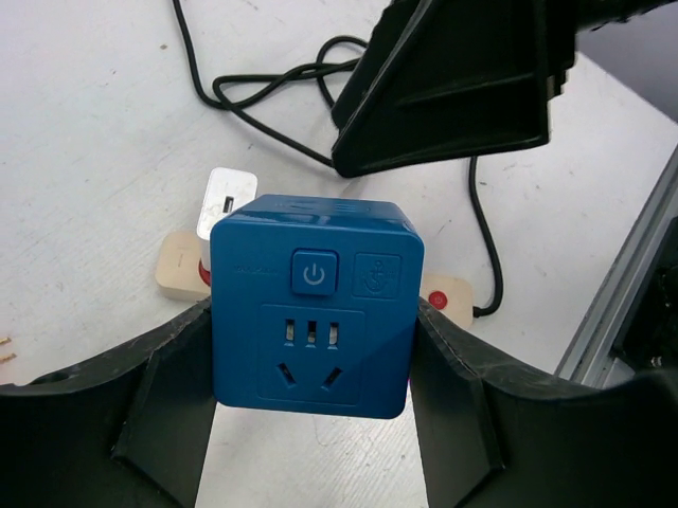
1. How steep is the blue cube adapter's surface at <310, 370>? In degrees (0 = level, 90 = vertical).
38 degrees.
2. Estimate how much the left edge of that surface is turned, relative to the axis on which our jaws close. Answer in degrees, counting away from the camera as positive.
3
